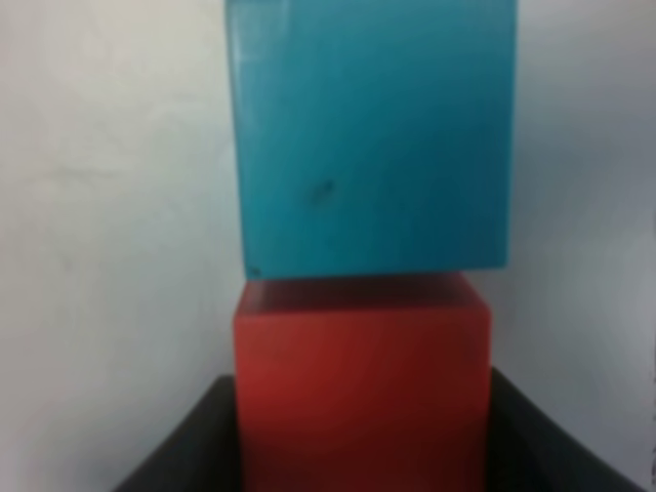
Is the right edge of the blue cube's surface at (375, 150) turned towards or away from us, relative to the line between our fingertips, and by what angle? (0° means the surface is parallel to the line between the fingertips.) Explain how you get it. Normal (right, down, forward): (0.06, 0.22, -0.97)
Line between the fingertips: (1.00, -0.01, 0.00)
Result: away from us by 3°
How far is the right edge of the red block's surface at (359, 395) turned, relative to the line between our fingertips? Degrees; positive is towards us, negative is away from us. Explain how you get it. Normal (right, down, forward): (0.03, 0.22, -0.98)
Line between the fingertips: (1.00, -0.01, 0.00)
Result: -2
